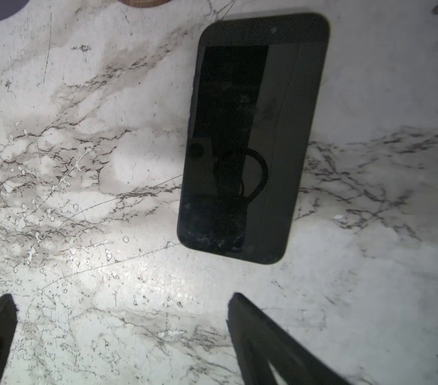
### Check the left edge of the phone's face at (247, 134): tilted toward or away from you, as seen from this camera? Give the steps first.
Normal (right, down, forward): [0.09, 0.17, -0.98]
Result: toward

